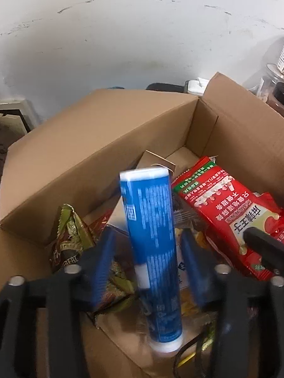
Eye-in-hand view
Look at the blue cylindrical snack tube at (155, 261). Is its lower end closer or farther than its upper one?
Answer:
farther
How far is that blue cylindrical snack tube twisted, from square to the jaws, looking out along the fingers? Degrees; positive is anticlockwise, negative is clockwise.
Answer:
9
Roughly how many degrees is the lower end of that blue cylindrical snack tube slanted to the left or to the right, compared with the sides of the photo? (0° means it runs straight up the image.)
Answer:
right by 8 degrees
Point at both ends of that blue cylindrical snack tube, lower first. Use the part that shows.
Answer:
(169, 352) and (142, 168)
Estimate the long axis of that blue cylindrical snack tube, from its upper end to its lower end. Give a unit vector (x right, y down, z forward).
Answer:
(0.14, 0.98, 0.14)
